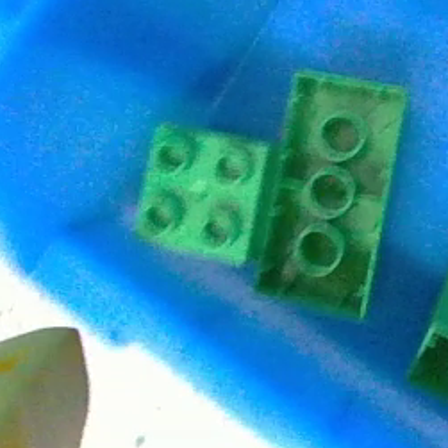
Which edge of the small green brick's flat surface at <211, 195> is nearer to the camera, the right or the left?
the right edge
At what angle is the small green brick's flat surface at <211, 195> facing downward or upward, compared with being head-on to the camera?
1° downward
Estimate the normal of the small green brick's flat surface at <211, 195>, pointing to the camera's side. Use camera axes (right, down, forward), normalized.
x=-0.24, y=0.05, z=-0.97
